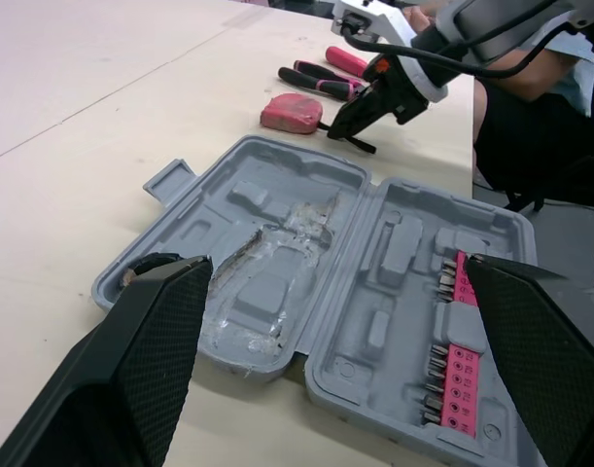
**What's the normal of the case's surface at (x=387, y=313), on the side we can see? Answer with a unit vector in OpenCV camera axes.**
[0.07, -0.71, -0.70]

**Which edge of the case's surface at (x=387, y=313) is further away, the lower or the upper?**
the upper edge

